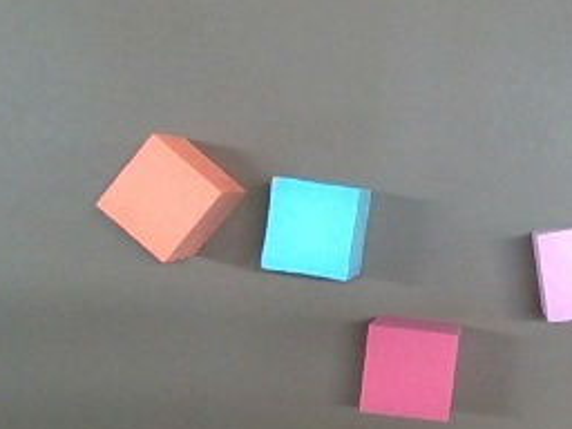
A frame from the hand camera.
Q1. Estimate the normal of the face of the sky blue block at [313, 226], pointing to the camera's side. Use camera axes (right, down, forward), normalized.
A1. x=-0.26, y=-0.01, z=-0.96

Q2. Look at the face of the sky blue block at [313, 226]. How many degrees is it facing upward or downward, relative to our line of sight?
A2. 0 degrees

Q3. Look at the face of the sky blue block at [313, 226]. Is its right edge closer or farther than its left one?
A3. closer

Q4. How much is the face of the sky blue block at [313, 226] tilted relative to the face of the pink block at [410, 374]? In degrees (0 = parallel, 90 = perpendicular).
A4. 1 degree

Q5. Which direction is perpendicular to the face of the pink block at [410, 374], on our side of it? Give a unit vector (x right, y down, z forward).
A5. x=-0.25, y=-0.01, z=-0.97

